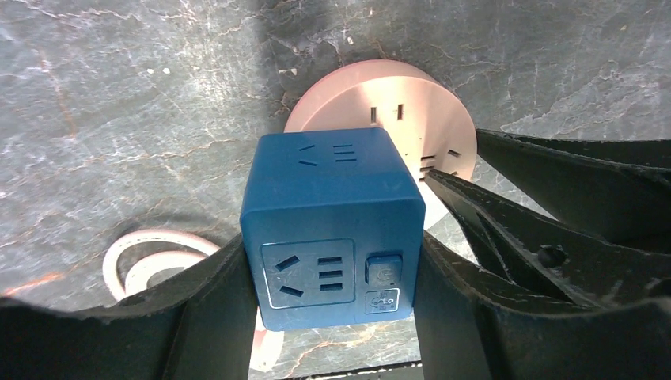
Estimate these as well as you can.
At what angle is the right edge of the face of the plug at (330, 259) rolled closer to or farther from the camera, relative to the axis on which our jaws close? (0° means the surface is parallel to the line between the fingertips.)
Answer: Farther by 5 degrees.
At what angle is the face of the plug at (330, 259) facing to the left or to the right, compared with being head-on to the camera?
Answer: Right by 6 degrees.
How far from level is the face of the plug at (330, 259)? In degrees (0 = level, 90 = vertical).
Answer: 4 degrees.
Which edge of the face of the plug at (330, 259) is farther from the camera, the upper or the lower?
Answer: Lower.
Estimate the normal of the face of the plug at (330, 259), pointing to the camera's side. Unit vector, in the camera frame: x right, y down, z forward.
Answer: (0.08, 0.50, -0.86)
